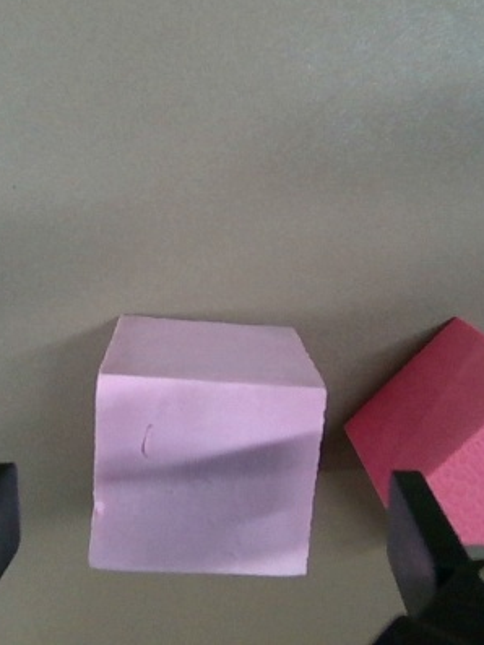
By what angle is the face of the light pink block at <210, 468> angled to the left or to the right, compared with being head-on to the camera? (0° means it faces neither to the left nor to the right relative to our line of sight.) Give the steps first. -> Normal (right, down, forward): (0.09, 0.27, -0.96)
Result: 3° to the right
